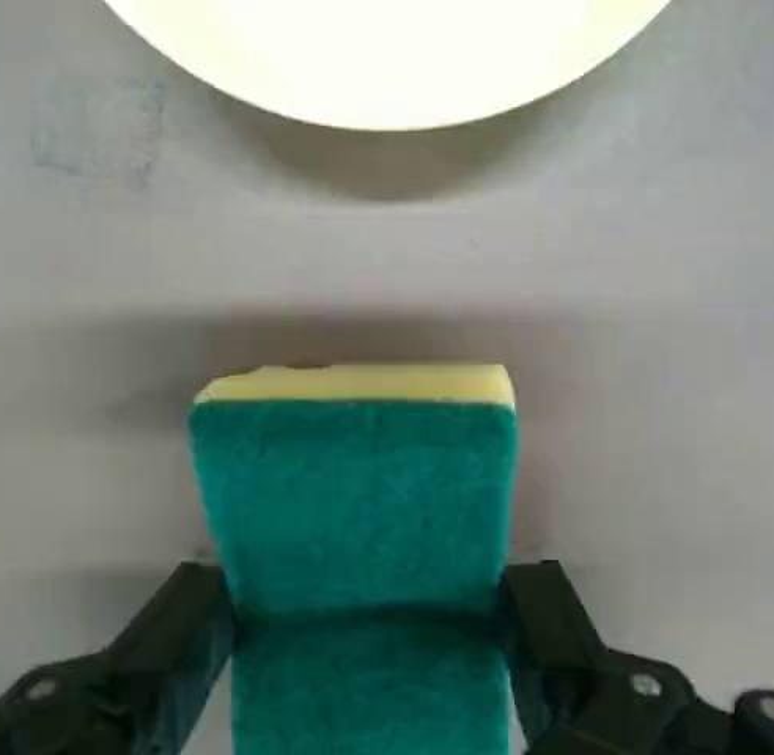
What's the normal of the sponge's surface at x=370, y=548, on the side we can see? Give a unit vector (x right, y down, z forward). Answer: x=-0.01, y=0.22, z=-0.98
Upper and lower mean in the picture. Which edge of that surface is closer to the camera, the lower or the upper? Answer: upper
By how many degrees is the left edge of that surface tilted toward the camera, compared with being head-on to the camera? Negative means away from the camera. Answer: -2
